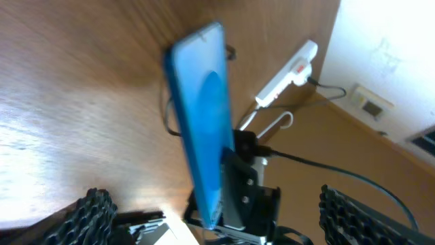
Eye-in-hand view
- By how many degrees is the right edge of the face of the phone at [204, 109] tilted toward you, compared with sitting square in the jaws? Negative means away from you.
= -69
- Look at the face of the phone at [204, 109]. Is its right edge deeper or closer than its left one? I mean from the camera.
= Deeper
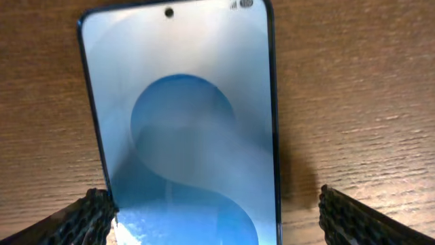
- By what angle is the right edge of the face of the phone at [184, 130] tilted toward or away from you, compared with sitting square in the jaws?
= 2° toward me
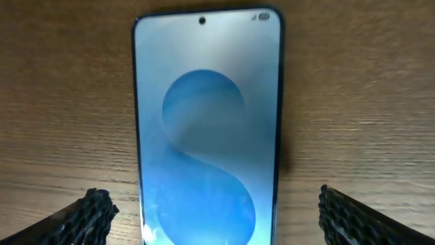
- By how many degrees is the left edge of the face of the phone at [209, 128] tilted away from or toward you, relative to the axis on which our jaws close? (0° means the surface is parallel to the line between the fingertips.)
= 11° away from me
